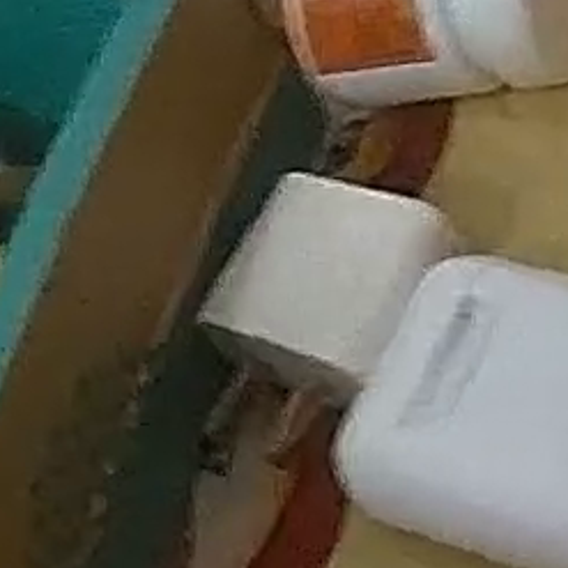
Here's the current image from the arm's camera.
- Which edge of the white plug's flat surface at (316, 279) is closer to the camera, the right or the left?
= right
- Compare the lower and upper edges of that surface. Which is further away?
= upper
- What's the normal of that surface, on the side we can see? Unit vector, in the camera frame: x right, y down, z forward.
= x=-0.46, y=-0.51, z=-0.72
